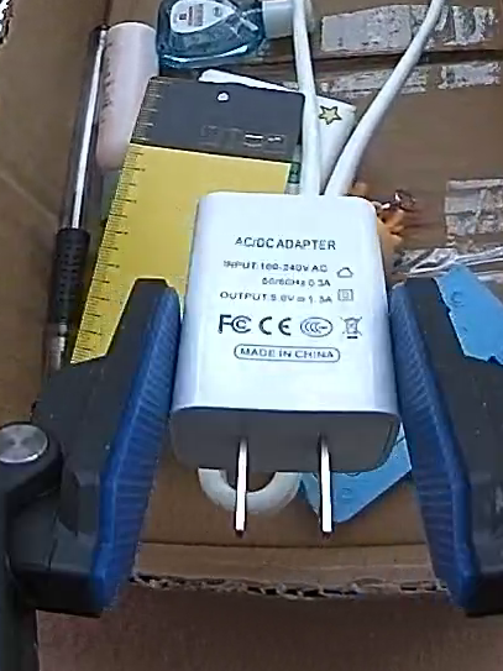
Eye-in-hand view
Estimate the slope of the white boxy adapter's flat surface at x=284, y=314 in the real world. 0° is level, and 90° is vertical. 12°
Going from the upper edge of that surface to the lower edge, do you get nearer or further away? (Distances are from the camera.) nearer
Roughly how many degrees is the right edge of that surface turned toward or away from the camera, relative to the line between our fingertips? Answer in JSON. {"direction": "away", "degrees": 1}
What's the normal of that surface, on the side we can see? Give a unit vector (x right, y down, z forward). x=-0.01, y=-0.39, z=-0.92
